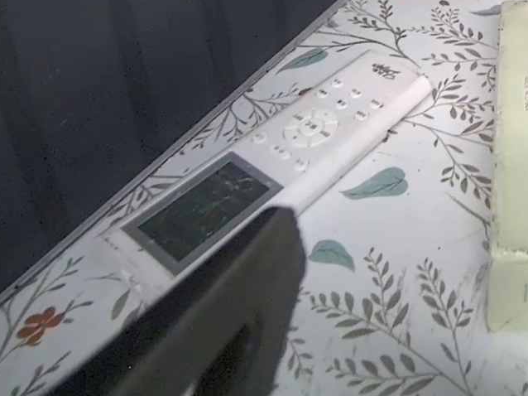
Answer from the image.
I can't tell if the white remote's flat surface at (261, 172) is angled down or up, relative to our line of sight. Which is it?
Up.
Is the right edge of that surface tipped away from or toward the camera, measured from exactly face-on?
Toward.
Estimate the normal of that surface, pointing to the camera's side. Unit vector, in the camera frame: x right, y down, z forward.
[-0.16, -0.67, -0.72]
